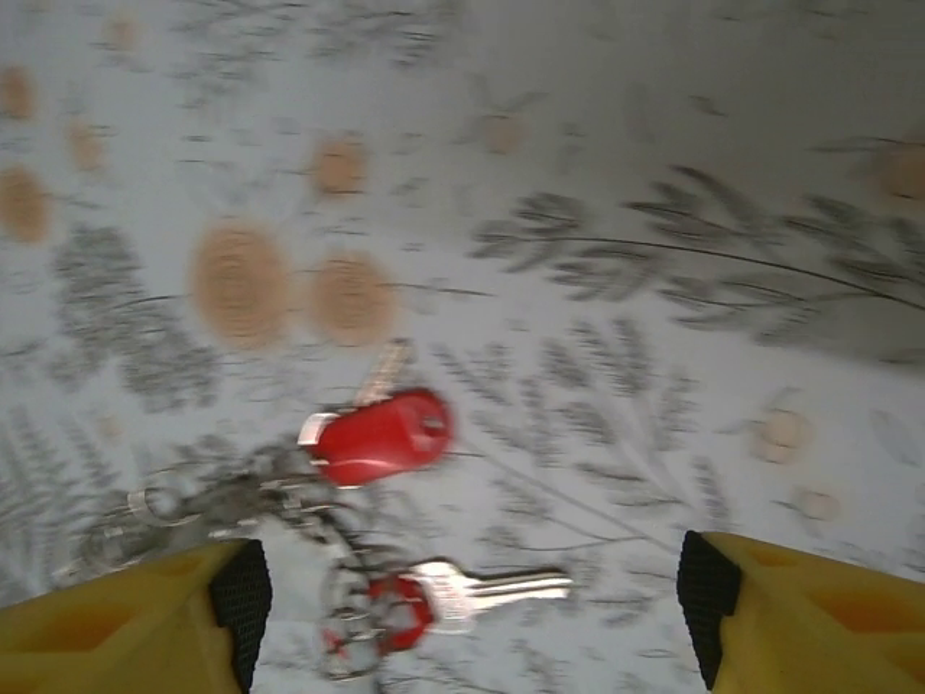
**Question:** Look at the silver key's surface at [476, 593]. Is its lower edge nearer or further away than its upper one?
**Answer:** Further away.

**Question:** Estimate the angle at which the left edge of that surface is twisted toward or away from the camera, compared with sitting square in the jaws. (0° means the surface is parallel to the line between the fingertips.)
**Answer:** Away from the camera by 21 degrees.

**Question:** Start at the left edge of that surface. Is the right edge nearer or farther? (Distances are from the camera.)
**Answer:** Nearer.

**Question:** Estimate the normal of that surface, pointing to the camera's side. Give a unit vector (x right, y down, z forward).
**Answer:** (-0.36, 0.21, -0.91)

